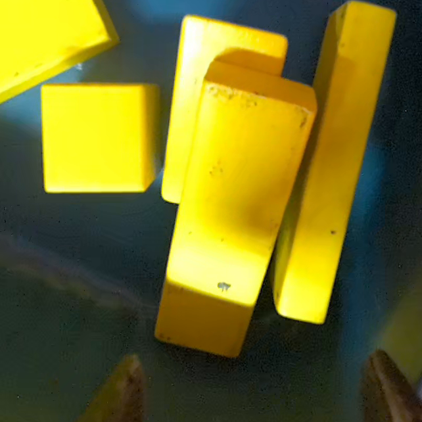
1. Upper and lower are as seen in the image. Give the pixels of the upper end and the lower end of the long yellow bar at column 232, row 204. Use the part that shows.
column 262, row 71 and column 198, row 349
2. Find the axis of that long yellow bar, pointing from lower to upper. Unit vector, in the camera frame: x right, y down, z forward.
x=0.19, y=-0.83, z=-0.52
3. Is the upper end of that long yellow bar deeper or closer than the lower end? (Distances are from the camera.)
Closer.
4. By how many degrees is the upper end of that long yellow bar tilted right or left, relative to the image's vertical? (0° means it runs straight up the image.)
13 degrees right.
